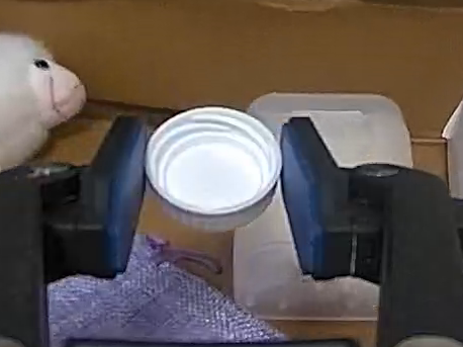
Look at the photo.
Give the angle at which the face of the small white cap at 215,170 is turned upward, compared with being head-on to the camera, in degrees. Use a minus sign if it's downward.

25

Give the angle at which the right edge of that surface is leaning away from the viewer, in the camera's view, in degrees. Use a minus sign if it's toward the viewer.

1

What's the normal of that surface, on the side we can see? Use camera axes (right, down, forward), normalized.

(0.03, -0.42, -0.91)

